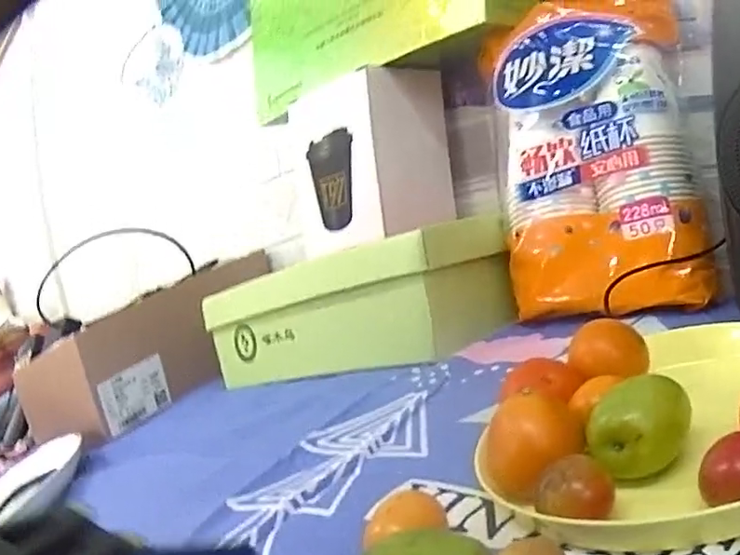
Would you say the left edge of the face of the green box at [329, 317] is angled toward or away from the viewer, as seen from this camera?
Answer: Away.
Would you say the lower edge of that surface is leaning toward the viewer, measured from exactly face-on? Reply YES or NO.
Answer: NO
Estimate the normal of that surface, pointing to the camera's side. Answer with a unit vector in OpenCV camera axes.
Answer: x=-0.69, y=0.21, z=-0.69
